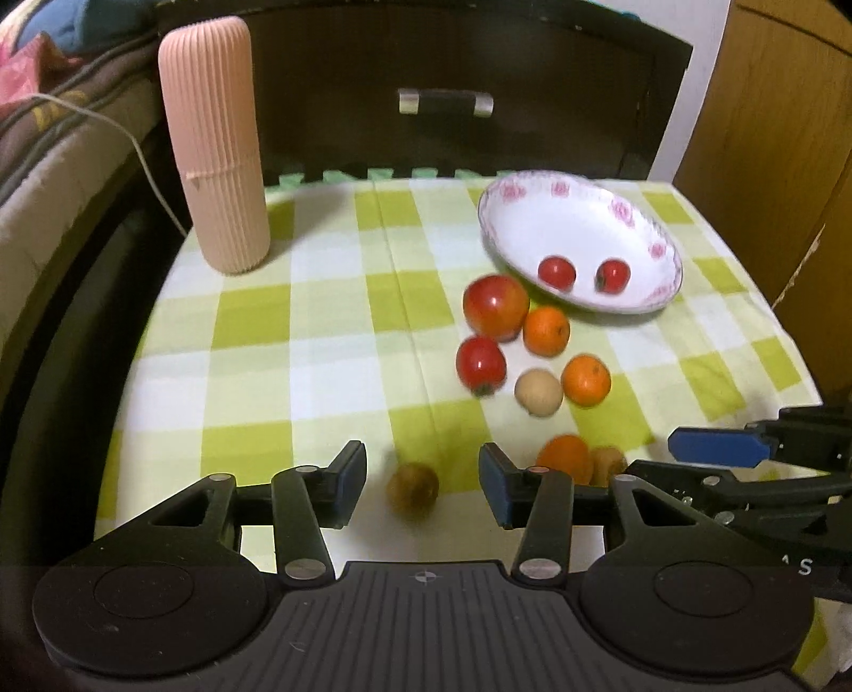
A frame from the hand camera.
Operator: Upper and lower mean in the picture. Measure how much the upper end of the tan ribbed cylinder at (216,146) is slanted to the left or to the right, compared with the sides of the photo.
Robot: Left by 10 degrees.
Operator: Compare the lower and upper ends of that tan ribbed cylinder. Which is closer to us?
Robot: Upper.
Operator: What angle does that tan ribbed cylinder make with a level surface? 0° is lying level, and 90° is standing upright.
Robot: 89 degrees.
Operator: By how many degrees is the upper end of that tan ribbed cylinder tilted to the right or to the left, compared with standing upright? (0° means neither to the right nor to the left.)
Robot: Right by 1 degree.
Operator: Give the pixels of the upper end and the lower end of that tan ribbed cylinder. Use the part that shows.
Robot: (201,22) and (244,271)
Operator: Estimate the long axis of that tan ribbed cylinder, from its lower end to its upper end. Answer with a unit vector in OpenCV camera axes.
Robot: x=0.11, y=-0.60, z=-0.79
